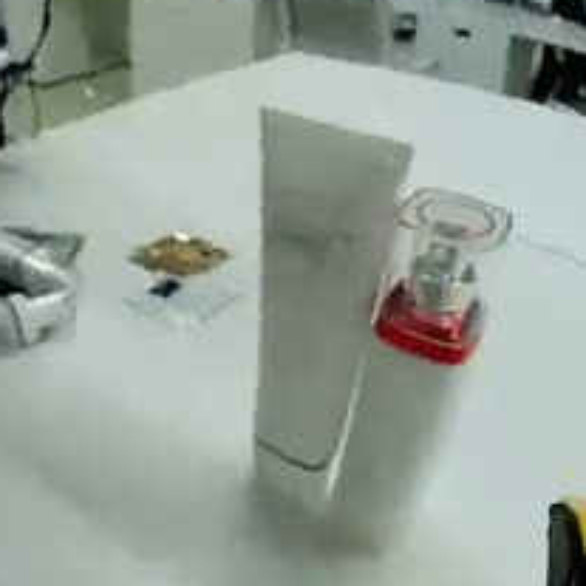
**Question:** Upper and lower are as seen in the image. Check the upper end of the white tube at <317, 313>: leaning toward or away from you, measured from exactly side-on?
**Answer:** Toward me

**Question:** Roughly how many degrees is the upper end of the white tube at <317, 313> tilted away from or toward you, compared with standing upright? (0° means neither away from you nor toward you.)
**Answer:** Away from me by 5°

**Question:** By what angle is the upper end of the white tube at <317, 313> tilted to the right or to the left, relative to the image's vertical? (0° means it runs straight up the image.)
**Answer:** To the right by 8°

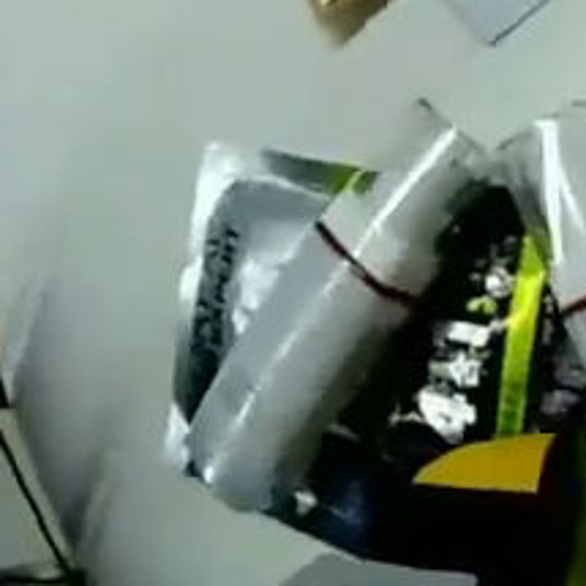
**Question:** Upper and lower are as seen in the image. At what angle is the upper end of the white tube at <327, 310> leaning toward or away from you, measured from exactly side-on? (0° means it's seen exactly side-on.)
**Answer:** Toward me by 19°

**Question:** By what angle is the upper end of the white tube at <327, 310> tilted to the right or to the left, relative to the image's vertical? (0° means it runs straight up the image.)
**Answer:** To the right by 32°

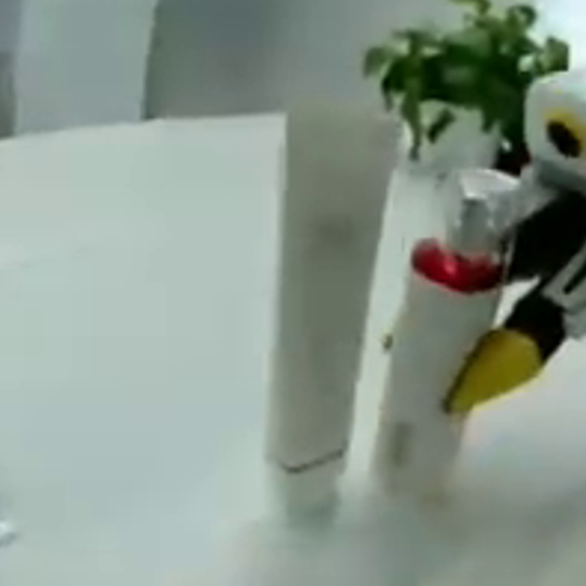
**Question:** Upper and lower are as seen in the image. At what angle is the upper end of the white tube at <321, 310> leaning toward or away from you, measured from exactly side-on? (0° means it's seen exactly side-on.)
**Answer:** Toward me by 25°

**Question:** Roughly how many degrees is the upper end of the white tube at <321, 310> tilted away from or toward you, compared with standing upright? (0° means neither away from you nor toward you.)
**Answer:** Away from me by 3°

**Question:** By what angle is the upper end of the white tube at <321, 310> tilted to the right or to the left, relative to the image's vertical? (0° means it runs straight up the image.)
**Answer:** To the right by 7°

